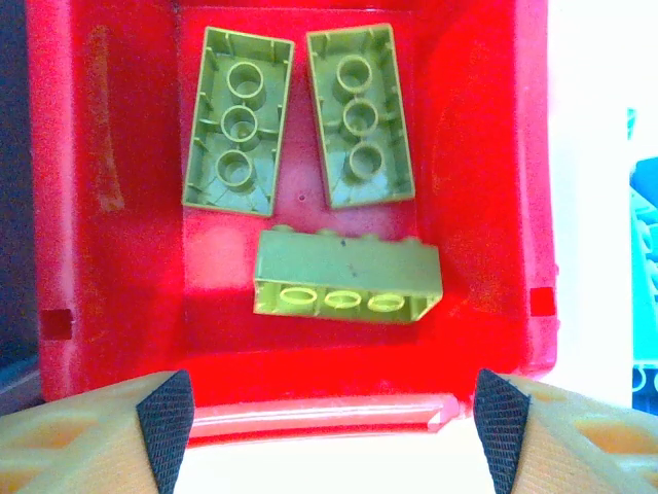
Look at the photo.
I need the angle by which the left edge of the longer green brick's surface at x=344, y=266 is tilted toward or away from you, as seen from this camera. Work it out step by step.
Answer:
Normal (right, down, forward): x=0.11, y=-0.43, z=-0.90
Result: 9 deg toward
